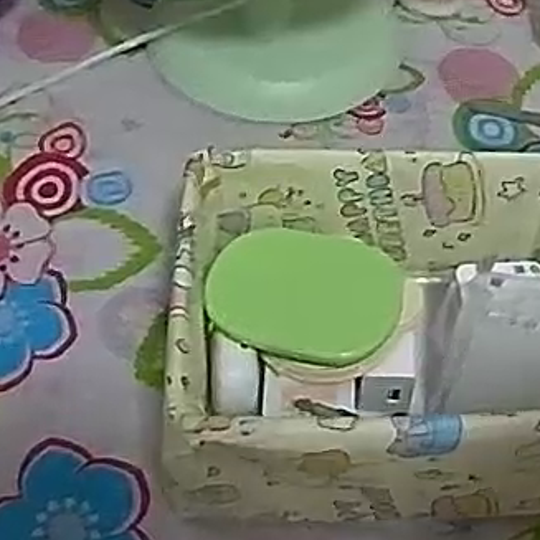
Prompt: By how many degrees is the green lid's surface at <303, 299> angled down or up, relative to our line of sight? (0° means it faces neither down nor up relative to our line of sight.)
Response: 34 degrees up

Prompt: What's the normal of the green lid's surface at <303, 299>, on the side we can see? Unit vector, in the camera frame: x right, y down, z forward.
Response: (-0.01, -0.58, -0.81)

